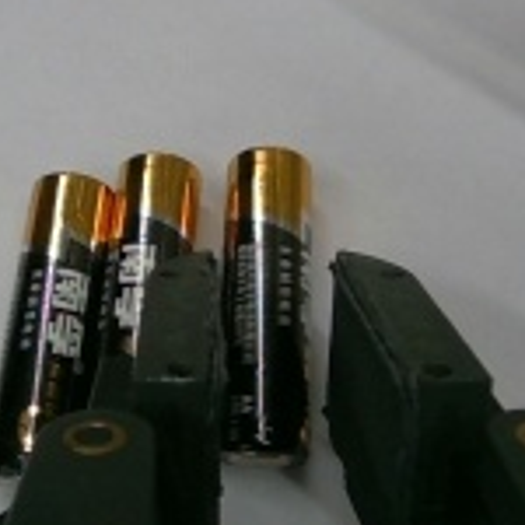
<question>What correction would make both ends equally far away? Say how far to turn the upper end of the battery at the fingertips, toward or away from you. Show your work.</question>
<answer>Ends: upper column 268, row 148; lower column 265, row 462
Axis, lower to upper (right, down, forward): (0.01, -0.92, 0.40)
Result: turn it 21 degrees toward me</answer>
